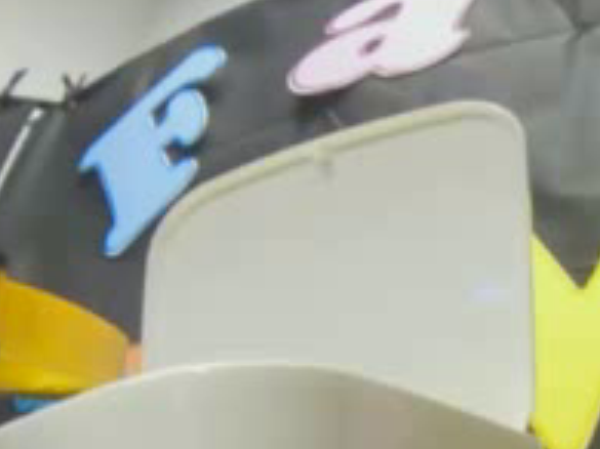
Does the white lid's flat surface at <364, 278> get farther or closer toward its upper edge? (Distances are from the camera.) Farther
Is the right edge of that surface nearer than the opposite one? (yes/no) Yes
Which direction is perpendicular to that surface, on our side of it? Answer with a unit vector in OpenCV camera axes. x=-0.56, y=-0.29, z=-0.78
